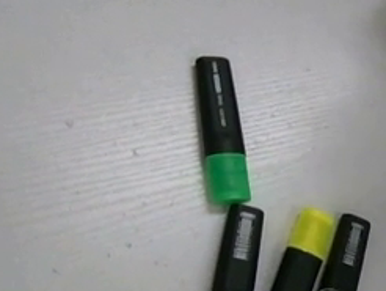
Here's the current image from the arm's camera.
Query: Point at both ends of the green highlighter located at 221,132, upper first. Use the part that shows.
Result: 213,56 and 230,204
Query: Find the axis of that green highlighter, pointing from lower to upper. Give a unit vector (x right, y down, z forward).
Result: (-0.08, -0.94, 0.32)
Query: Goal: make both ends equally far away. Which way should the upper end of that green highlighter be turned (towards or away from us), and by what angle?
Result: turn it 20 degrees towards us
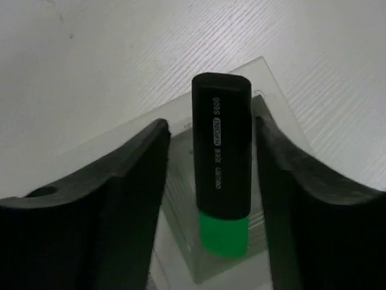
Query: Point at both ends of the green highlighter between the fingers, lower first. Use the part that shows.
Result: 228,257 and 216,73
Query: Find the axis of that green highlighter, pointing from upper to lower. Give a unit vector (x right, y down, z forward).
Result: (0.08, 0.91, 0.41)
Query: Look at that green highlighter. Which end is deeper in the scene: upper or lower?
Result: lower
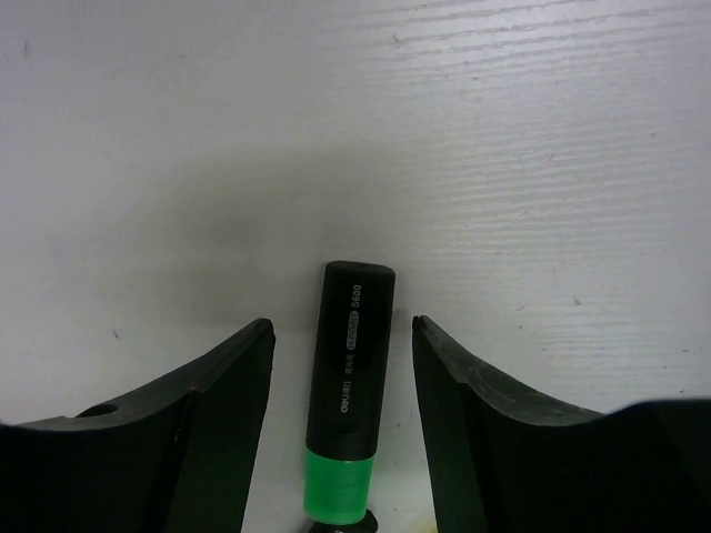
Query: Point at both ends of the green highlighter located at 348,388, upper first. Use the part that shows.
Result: 366,263 and 328,532
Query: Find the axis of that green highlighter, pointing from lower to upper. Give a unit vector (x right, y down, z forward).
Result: (0.13, -0.96, -0.26)
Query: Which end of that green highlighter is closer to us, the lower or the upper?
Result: upper
